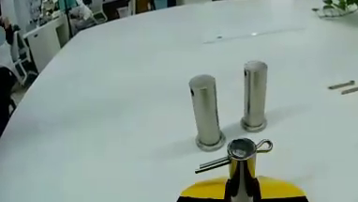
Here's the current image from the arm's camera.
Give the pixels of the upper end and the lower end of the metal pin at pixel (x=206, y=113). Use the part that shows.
(x=200, y=75) and (x=212, y=150)
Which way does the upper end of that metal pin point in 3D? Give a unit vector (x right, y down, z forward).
[-0.19, -0.81, -0.56]
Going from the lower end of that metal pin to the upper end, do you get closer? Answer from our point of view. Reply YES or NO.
YES
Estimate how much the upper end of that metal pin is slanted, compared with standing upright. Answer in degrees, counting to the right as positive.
-1
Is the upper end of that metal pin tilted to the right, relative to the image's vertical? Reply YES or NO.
NO
